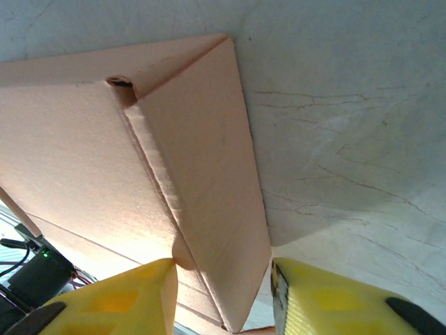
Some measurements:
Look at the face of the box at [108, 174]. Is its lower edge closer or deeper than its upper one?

deeper

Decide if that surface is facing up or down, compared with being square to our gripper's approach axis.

down

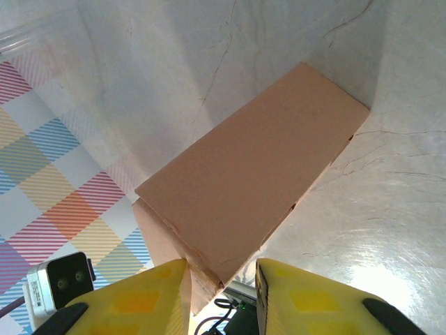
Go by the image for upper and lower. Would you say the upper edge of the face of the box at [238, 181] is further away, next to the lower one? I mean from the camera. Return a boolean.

true

